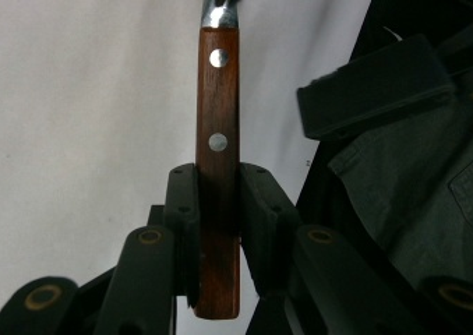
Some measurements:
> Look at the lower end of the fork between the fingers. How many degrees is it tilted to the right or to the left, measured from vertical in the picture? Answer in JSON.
{"direction": "right", "degrees": 1}
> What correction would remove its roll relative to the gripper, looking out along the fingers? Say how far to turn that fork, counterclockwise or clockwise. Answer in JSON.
{"turn": "CW", "degrees": 1}
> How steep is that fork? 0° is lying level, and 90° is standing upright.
1°
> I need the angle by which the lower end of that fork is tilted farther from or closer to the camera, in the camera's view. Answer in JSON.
{"direction": "farther", "degrees": 3}
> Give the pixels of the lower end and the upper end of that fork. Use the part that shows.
<221, 319> and <215, 0>
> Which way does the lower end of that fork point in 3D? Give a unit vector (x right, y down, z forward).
[0.01, 1.00, 0.06]
